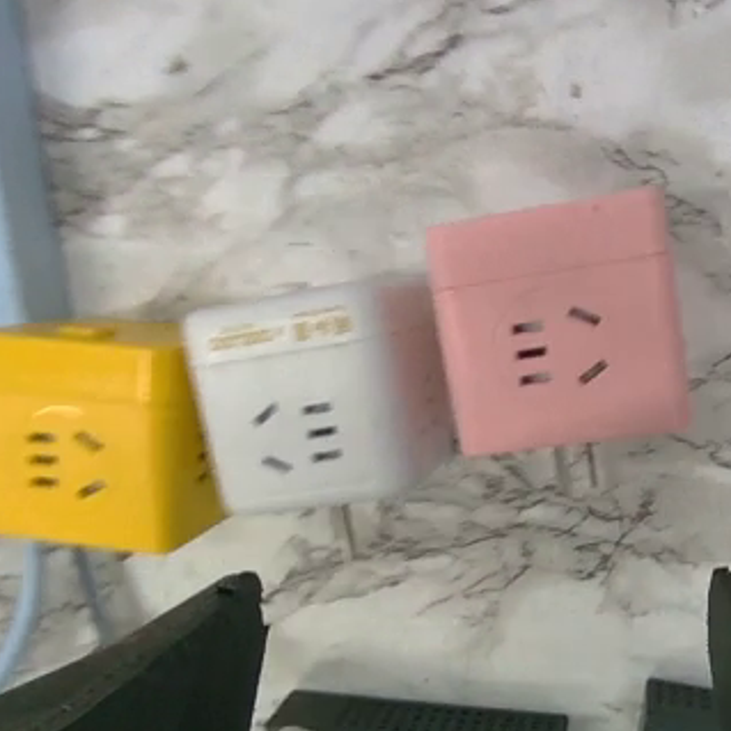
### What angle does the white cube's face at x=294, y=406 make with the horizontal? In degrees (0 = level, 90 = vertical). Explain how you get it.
Normal (right, down, forward): [-0.30, 0.13, -0.95]
Up: [-0.31, 0.12, -0.94]
Result: 1 deg

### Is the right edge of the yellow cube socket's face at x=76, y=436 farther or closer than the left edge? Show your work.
Normal (right, down, forward): [-0.31, 0.11, -0.95]
Result: Closer

